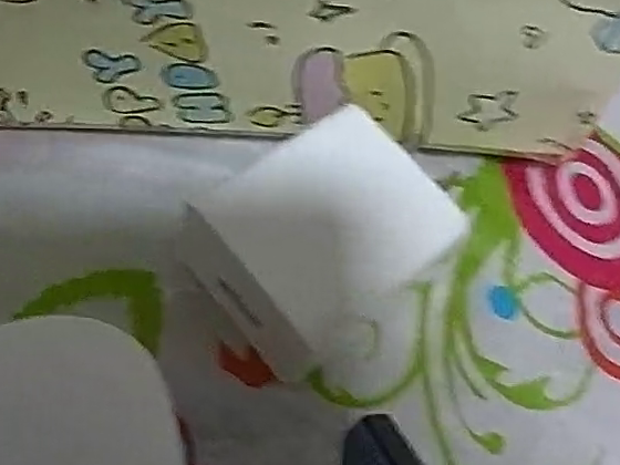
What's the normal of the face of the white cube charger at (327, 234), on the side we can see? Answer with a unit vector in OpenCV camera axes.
(0.20, -0.47, -0.86)

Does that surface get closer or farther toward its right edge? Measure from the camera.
Farther

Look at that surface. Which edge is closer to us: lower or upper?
Lower

